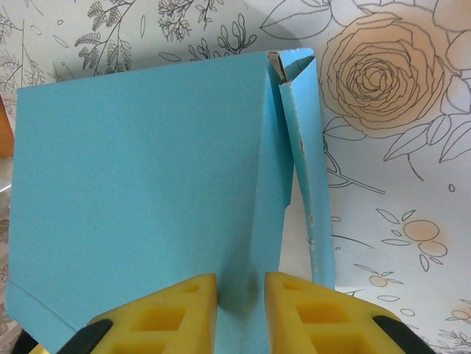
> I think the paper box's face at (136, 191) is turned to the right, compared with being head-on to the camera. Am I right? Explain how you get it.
Normal (right, down, forward): x=-0.57, y=0.06, z=-0.82
Result: No
